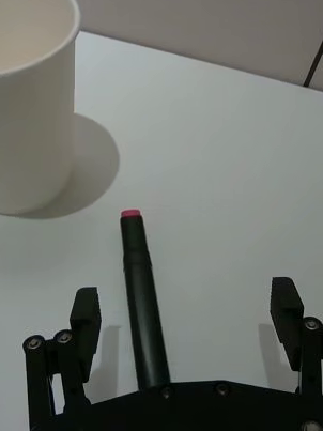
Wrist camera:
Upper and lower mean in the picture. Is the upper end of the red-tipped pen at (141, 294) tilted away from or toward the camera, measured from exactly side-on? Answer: away from the camera
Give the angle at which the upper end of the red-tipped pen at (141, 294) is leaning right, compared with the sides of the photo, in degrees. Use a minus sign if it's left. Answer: -9
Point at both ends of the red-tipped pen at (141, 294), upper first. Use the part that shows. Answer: (127, 210) and (155, 388)
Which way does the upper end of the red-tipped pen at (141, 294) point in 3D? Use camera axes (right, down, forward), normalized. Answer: [-0.18, -0.84, 0.52]
